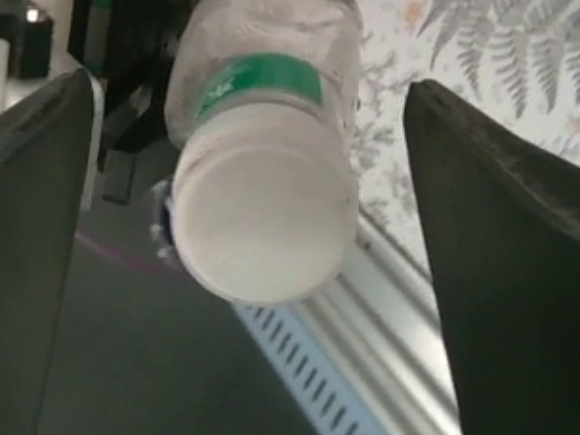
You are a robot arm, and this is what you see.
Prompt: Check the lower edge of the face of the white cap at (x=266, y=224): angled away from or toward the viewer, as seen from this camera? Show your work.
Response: Normal (right, down, forward): [0.04, 0.46, -0.89]
Result: Away

